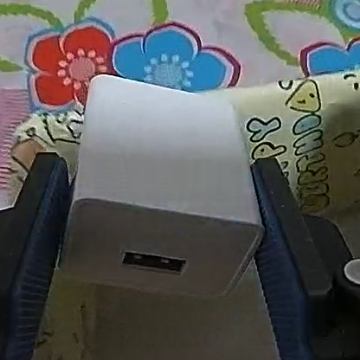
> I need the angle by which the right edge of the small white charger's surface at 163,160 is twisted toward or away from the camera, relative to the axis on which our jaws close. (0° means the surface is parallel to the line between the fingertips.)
Away from the camera by 11°.
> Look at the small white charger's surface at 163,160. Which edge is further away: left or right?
The right edge.
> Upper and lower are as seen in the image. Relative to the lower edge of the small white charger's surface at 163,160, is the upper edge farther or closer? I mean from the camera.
Farther.
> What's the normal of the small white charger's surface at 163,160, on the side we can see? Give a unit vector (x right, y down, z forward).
x=0.23, y=-0.72, z=-0.66
